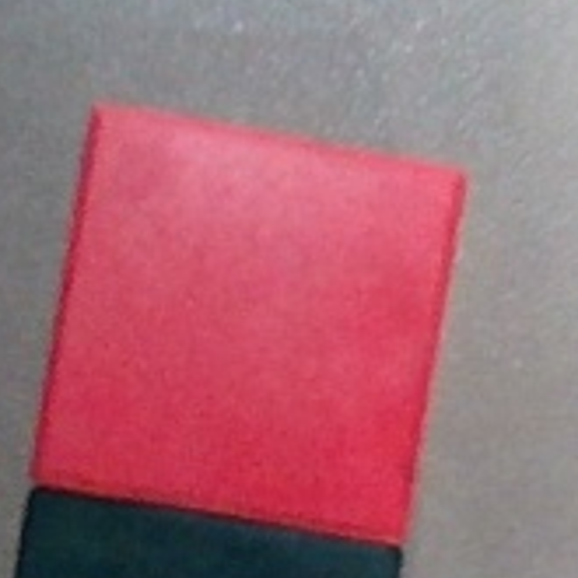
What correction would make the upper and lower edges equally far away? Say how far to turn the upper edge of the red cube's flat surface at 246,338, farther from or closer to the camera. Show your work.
Normal (right, down, forward): [0.01, -0.13, -0.99]
Result: turn it 6° closer to the camera
